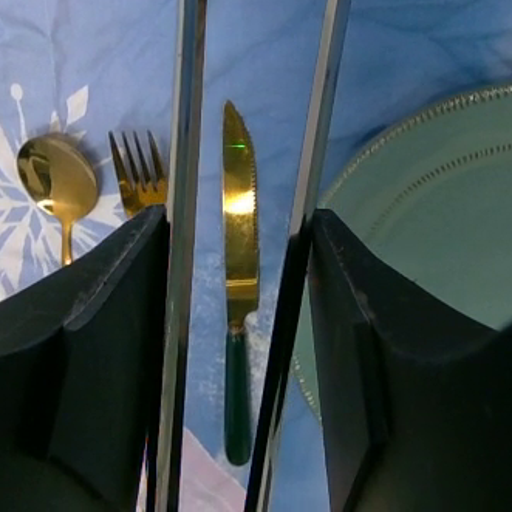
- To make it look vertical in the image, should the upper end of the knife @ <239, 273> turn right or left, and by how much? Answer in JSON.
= {"turn": "left", "degrees": 1}
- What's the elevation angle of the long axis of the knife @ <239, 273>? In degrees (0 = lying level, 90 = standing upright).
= 1 degree
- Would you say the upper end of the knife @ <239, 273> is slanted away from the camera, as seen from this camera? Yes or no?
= no
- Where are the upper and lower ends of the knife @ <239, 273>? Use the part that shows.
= <242, 101> and <235, 464>
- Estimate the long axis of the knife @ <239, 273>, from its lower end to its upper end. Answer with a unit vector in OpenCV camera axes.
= [0.02, -0.90, -0.43]
